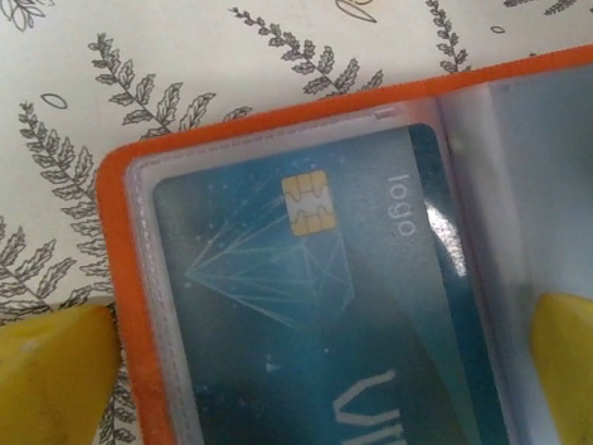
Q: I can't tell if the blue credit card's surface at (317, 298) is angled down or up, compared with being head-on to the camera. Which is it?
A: Down.
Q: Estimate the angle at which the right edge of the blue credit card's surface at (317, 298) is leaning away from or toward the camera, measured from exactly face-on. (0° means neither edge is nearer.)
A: Away from the camera by 6 deg.
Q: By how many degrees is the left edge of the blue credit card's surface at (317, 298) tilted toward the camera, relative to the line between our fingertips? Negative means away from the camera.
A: 6
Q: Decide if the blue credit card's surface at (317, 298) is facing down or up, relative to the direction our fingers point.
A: Up.
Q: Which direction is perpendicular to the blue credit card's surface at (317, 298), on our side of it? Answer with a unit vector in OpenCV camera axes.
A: x=0.06, y=0.10, z=-0.99
